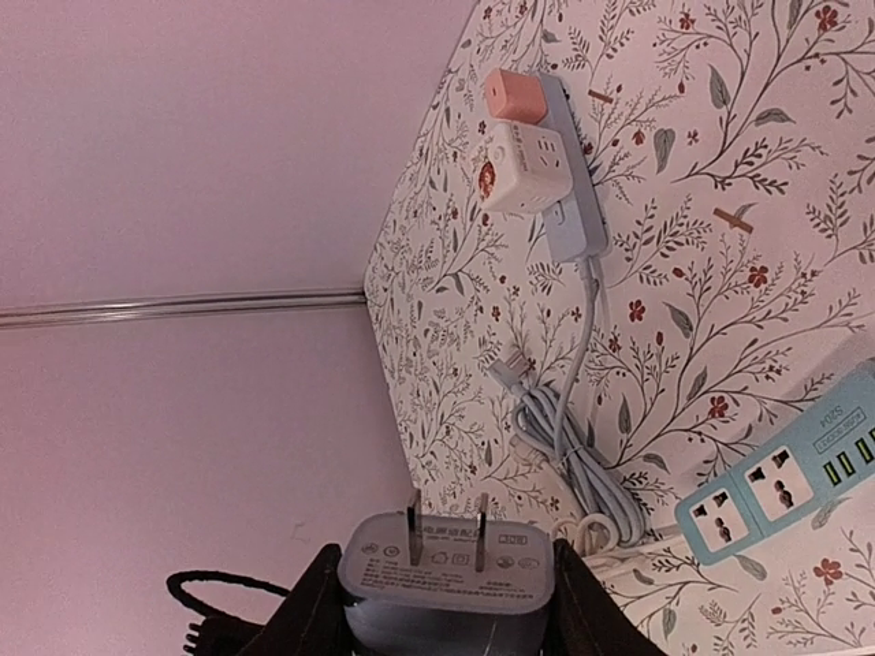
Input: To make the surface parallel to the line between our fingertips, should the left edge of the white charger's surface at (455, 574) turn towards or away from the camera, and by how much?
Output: Turn it 3 degrees away from the camera
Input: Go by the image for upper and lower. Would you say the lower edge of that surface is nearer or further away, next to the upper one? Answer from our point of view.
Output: Nearer
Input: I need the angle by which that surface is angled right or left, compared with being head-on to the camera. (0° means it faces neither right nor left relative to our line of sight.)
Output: 4 degrees right
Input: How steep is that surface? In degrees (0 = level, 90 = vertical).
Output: 81 degrees
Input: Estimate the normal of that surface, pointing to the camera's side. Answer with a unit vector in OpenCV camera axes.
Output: (0.03, -0.82, -0.57)
